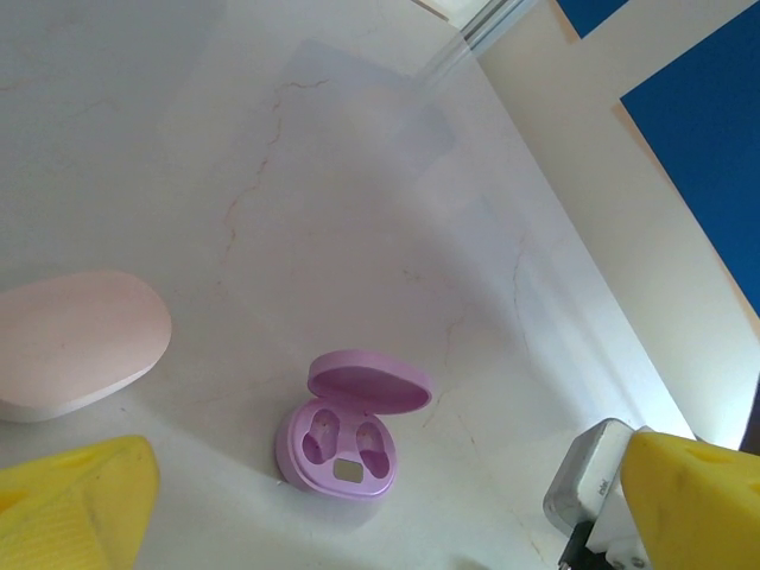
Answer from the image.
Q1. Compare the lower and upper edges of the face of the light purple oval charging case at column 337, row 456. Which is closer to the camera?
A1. The lower edge.

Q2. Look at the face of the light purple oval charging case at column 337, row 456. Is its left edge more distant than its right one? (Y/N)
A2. N

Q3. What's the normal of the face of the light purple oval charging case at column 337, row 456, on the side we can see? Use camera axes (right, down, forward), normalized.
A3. x=0.59, y=-0.49, z=-0.64

